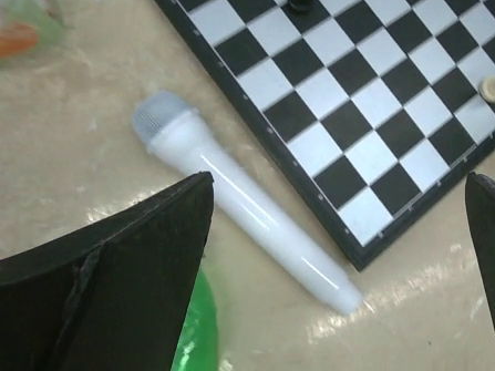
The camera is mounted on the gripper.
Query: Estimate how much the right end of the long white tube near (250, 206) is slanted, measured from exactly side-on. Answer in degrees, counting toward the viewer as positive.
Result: -4
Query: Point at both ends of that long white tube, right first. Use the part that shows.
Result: (356, 310) and (145, 101)
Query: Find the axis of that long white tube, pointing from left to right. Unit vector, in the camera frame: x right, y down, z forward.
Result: x=0.70, y=0.71, z=0.02
